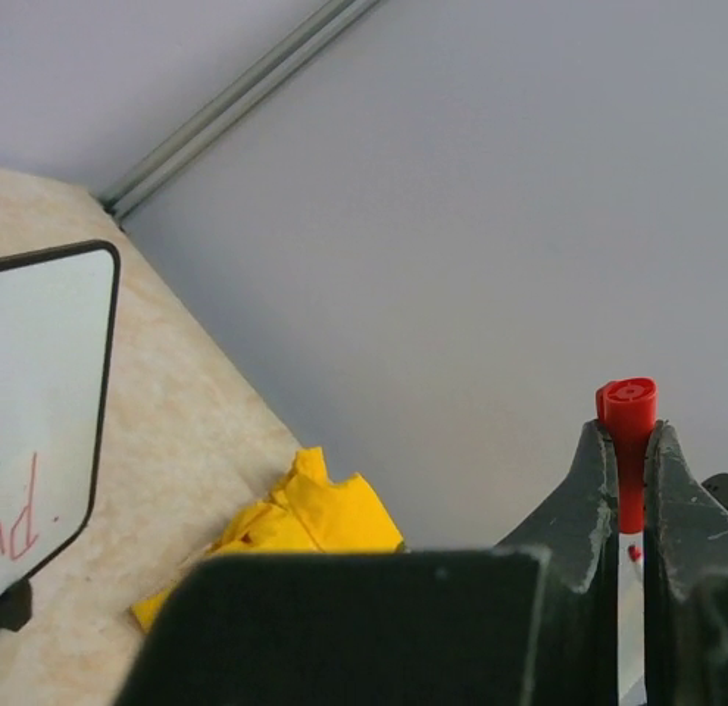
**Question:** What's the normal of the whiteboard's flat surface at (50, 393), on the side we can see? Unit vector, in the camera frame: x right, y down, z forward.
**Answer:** [0.96, 0.25, -0.15]

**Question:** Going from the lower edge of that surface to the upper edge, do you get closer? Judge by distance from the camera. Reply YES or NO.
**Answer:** YES

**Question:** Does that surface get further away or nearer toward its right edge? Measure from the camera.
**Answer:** Further away

